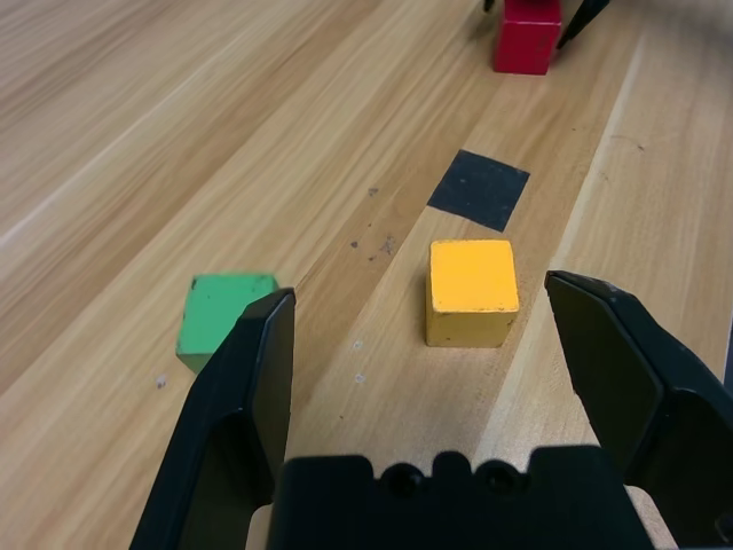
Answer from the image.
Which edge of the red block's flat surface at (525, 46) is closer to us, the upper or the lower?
the upper edge
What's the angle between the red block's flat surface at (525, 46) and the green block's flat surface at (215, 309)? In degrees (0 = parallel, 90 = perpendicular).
88°
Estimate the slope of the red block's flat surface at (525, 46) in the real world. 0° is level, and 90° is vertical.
88°
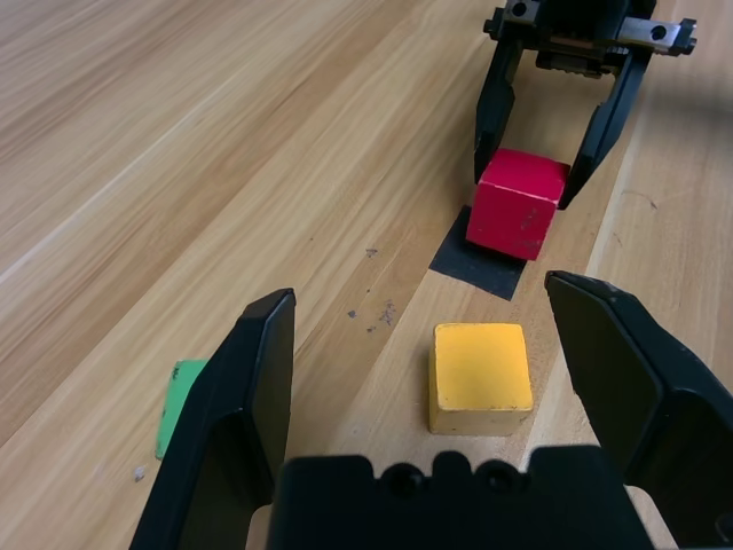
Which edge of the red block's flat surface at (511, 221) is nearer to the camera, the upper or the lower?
the upper edge
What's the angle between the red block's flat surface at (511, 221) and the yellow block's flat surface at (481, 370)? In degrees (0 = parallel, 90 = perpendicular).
81°
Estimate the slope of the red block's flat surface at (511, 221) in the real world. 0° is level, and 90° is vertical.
80°
